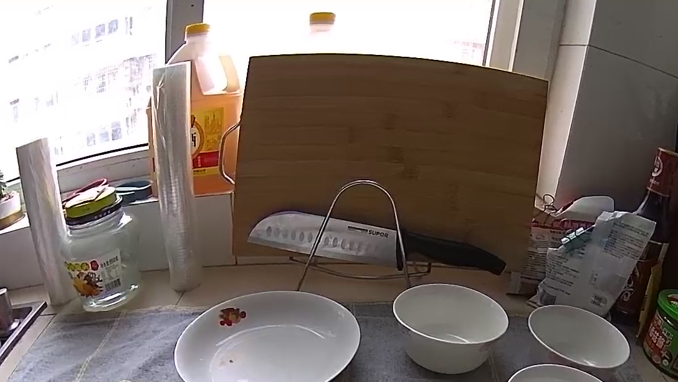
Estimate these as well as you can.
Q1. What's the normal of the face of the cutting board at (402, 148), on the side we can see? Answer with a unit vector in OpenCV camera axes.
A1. [-0.08, -0.04, -1.00]

